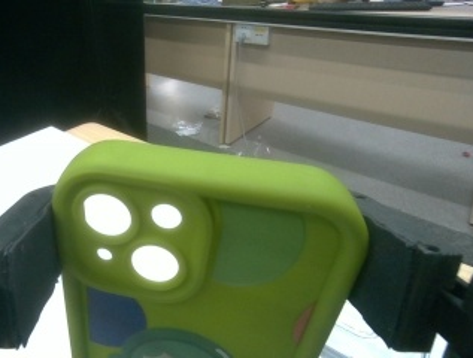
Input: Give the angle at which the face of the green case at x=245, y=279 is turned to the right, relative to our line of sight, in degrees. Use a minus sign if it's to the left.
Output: 6
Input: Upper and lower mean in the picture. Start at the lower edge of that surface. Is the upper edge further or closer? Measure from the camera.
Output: Closer
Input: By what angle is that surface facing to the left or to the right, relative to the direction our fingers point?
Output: 8° left
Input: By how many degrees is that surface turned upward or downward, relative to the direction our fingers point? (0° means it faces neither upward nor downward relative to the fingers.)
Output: 4° down
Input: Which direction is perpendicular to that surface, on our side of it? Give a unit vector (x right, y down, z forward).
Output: (0.08, 0.36, -0.93)
